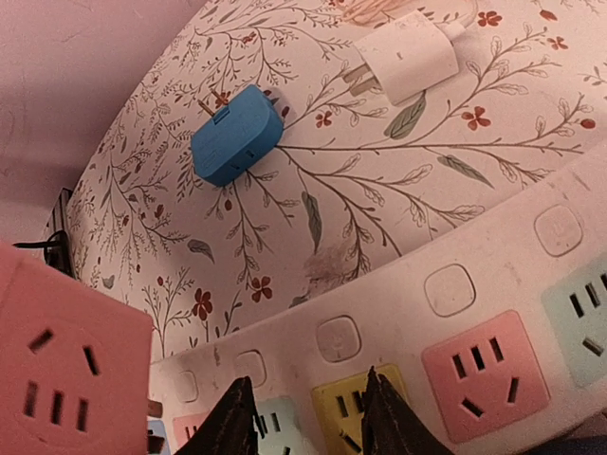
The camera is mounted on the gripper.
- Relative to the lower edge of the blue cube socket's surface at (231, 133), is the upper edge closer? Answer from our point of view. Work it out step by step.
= Normal (right, down, forward): x=-0.49, y=-0.30, z=-0.82
Result: no
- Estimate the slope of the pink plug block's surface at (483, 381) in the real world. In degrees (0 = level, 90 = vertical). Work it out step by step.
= Normal (right, down, forward): x=-0.51, y=-0.31, z=-0.80
Up: x=-0.50, y=-0.30, z=-0.81
Result: 1 degree
